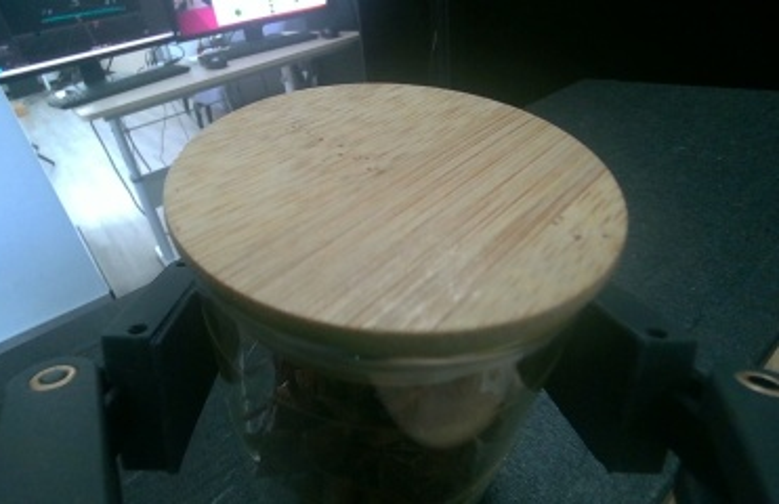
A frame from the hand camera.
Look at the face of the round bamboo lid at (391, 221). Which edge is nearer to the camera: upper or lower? lower
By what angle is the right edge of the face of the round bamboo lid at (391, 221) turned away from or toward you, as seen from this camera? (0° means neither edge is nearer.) 8° away
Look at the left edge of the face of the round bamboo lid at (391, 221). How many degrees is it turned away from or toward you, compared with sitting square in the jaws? 0°
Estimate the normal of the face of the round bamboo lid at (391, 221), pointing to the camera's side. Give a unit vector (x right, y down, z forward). x=0.09, y=-0.73, z=-0.68
